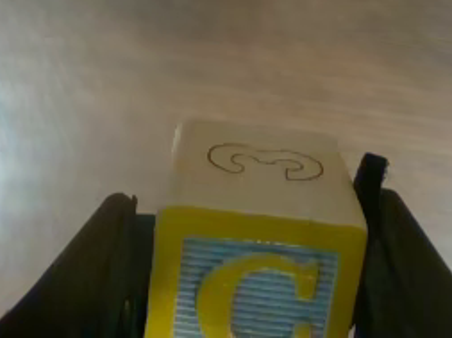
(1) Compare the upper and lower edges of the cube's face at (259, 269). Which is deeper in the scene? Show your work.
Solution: Normal (right, down, forward): x=-0.03, y=0.43, z=-0.90
Result: lower
